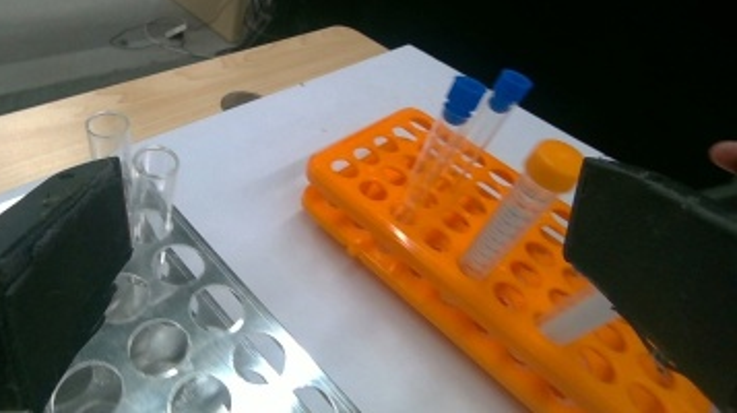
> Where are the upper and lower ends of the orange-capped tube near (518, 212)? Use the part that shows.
(572, 146) and (467, 274)
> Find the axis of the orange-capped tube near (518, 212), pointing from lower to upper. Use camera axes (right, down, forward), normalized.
(0.26, -0.62, -0.74)
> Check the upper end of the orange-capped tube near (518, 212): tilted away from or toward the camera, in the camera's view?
Toward.
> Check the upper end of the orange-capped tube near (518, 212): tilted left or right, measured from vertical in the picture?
Right.
